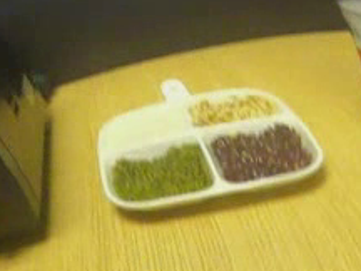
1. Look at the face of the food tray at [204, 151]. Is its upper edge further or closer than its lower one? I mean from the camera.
further
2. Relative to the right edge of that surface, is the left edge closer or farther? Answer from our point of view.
farther
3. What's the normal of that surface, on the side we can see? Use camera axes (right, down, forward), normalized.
x=-0.34, y=-0.80, z=-0.50
